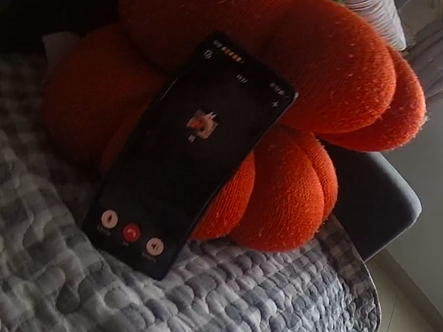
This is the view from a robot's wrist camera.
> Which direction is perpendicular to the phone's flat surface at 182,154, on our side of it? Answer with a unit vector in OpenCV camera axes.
x=-0.02, y=0.16, z=-0.99
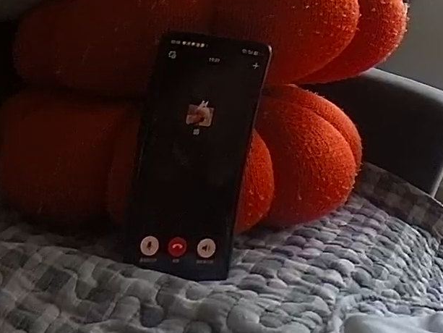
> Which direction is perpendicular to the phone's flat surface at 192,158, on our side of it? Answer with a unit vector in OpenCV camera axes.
x=0.11, y=0.05, z=-0.99
